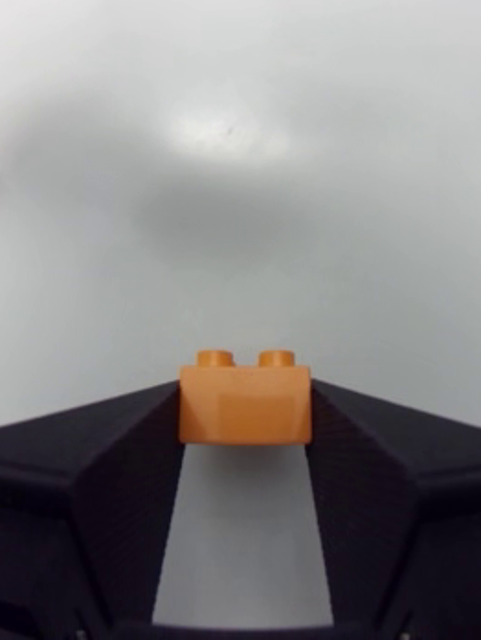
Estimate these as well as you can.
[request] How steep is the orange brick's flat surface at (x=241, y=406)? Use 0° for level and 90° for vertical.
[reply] 5°
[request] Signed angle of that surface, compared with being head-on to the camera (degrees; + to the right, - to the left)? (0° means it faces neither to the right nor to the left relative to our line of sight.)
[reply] -1
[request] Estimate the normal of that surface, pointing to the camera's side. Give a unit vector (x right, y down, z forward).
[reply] x=-0.03, y=-0.12, z=-0.99
